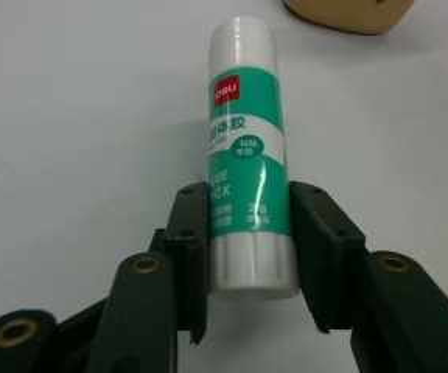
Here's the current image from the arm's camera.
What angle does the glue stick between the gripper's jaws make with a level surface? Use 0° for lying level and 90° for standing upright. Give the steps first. Ends: upper 243,17; lower 252,299
Axis, lower to upper (right, down, forward): (0.00, -0.94, 0.34)
Up: (0.19, -0.48, -0.85)
Result: 9°
